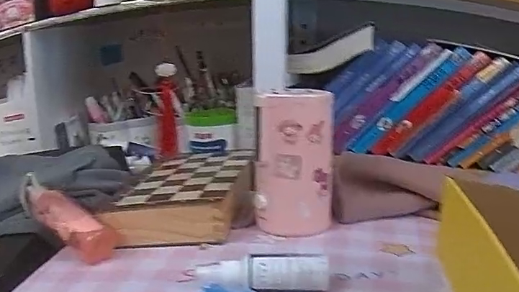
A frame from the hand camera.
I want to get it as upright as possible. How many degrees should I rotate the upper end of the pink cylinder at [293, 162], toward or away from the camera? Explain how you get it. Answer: Ends: upper [296, 89]; lower [291, 236]
Axis, lower to upper (right, down, forward): x=0.00, y=-0.98, z=-0.19
Up: x=-0.02, y=-0.98, z=-0.20
Result: turn it 1° toward the camera
